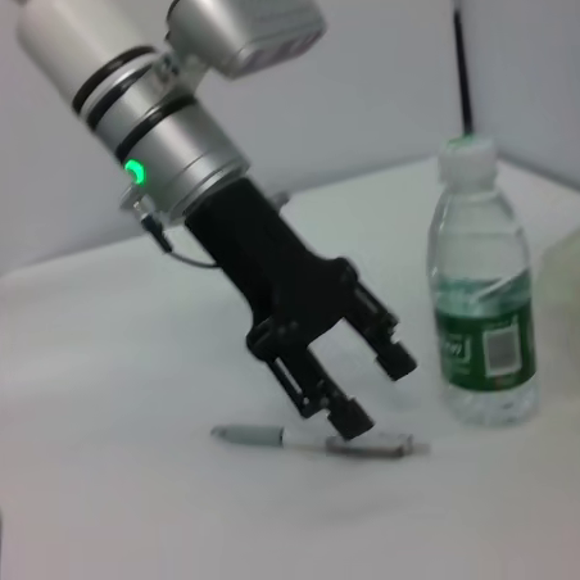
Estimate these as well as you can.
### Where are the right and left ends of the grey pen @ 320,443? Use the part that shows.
429,453 and 212,432

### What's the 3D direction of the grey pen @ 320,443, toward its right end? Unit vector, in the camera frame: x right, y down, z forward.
[0.91, 0.01, -0.41]

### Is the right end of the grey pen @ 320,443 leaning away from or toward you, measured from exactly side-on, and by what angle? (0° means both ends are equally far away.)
toward by 22°

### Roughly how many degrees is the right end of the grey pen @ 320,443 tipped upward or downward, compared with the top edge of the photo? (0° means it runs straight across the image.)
down by 5°

